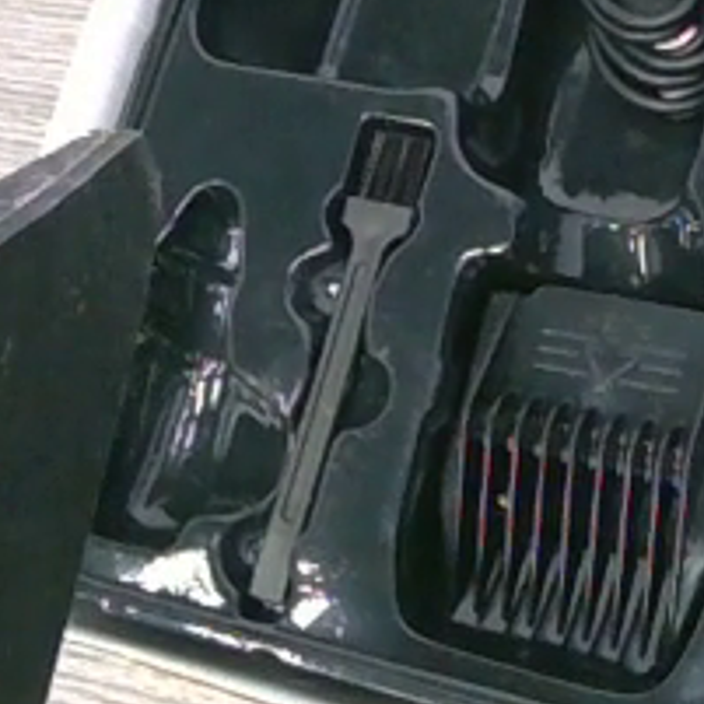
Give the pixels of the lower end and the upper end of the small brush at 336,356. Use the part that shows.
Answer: 264,606 and 403,121
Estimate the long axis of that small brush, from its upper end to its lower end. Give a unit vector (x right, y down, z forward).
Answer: x=-0.26, y=0.96, z=-0.12
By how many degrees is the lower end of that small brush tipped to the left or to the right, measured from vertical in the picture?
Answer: 16° left
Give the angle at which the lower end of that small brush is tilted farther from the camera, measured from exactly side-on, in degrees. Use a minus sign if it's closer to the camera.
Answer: -7
